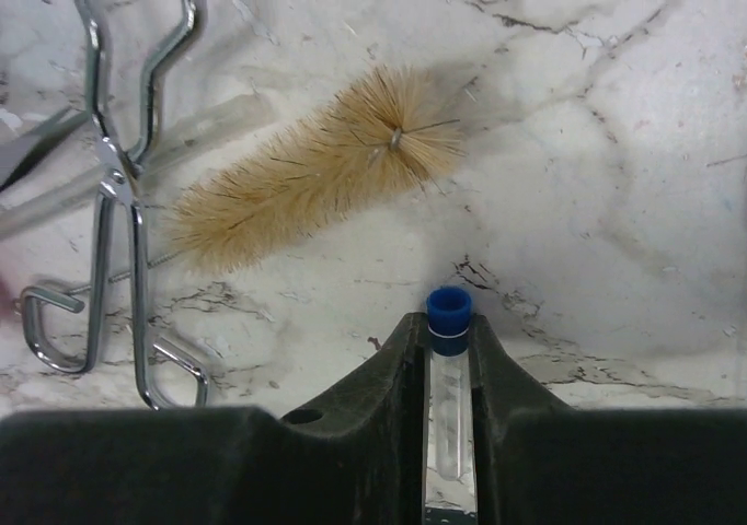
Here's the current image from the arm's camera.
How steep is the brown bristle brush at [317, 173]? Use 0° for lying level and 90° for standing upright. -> 0°
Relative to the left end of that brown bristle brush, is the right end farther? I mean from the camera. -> no
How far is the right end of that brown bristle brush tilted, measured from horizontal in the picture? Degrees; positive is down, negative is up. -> -30
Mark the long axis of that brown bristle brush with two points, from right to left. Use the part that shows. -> [445, 99] and [178, 254]
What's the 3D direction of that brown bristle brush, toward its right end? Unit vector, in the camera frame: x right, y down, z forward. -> x=0.76, y=-0.35, z=-0.55
